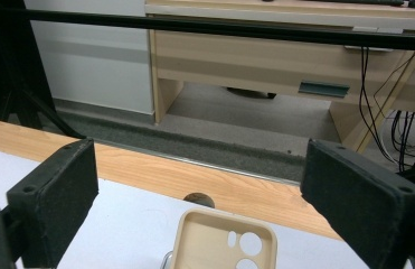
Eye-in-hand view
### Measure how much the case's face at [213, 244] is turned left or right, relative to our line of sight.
right by 3 deg

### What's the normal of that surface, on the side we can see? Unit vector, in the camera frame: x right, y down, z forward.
x=0.04, y=-0.37, z=-0.93

